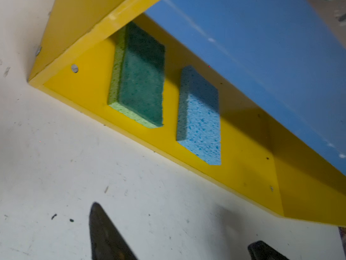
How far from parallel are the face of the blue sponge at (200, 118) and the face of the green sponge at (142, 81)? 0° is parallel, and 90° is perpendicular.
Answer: 1°.
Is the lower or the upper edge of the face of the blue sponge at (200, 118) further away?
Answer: Upper.
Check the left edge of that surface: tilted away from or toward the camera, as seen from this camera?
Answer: Toward.
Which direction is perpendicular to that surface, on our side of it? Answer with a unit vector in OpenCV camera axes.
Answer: x=0.83, y=-0.16, z=-0.54
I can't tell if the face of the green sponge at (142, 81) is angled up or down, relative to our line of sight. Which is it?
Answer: Up.
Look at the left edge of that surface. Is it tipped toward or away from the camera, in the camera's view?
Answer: Toward.
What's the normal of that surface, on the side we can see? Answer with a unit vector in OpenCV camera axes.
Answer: x=0.84, y=-0.15, z=-0.52
